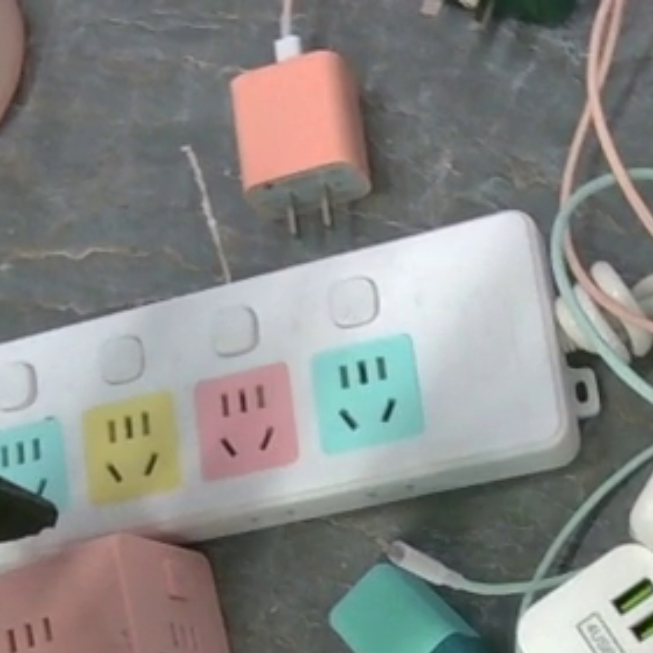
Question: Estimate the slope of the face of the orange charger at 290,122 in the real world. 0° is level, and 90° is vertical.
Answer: 1 degree.

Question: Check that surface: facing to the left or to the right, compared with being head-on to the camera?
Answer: Left.

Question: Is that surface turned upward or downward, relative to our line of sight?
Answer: Up.

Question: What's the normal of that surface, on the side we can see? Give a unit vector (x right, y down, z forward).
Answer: [-0.37, -0.32, -0.87]

